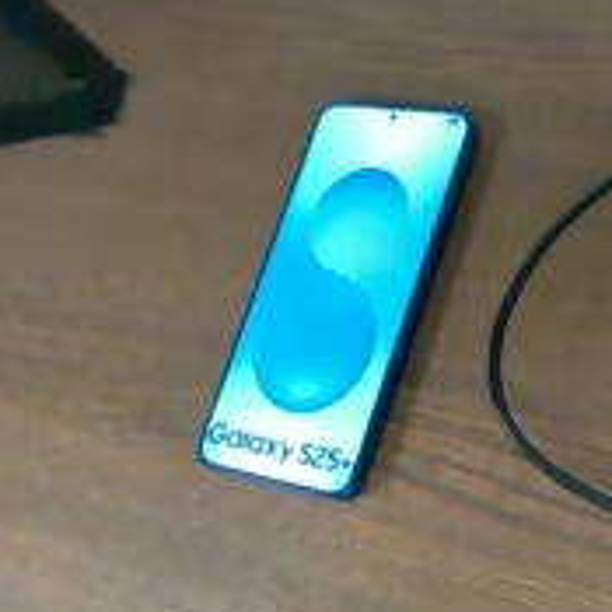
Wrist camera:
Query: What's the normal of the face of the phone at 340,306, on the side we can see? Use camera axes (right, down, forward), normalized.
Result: x=-0.55, y=-0.38, z=-0.75
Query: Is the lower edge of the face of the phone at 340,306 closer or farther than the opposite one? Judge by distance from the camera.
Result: Closer
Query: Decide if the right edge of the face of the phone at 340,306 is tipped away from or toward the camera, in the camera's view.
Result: Toward the camera
